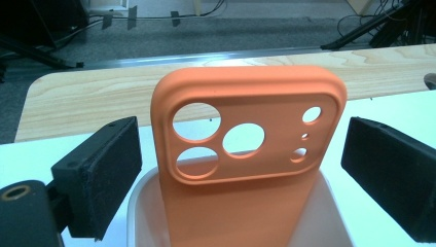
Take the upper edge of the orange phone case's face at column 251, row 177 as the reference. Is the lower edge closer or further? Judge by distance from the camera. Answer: Further.
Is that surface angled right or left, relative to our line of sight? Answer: Right.
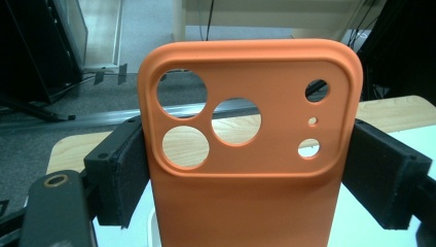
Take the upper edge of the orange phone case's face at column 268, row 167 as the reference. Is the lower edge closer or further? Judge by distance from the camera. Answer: Further.
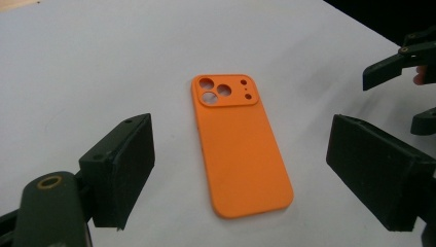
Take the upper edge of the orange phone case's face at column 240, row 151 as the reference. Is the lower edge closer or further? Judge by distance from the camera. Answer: Closer.
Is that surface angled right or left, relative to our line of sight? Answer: Right.
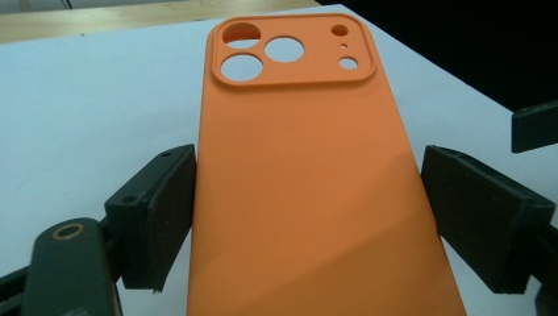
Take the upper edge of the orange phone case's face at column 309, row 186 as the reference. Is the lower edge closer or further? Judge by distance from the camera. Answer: Closer.
